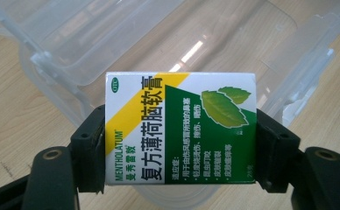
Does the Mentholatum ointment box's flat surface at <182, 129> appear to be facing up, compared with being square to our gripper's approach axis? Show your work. Normal (right, down, forward): [0.09, -0.02, -1.00]
Fingers: [-0.08, -0.32, 0.95]
Result: Yes
